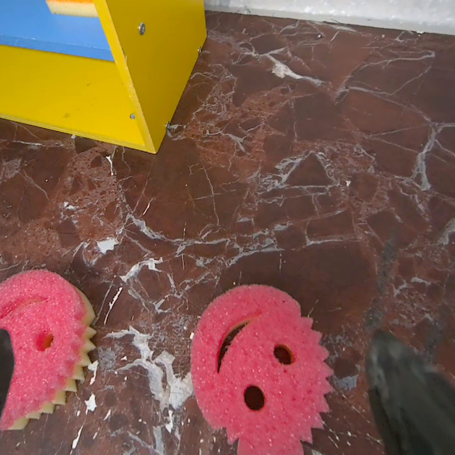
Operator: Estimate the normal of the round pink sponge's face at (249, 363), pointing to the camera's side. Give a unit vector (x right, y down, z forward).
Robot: (-0.03, -0.40, -0.91)
